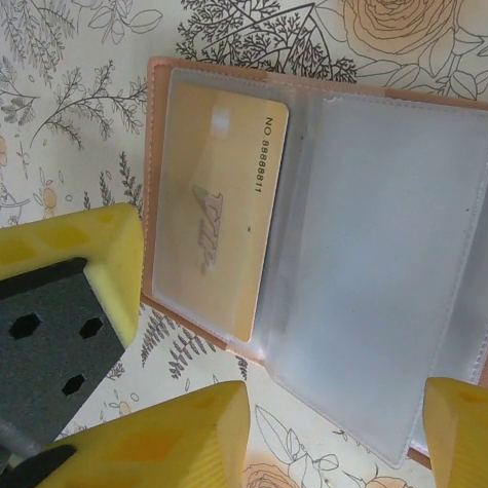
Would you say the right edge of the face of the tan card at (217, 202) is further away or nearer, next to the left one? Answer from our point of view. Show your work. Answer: Normal (right, down, forward): (-0.68, 0.15, -0.72)
Result: nearer
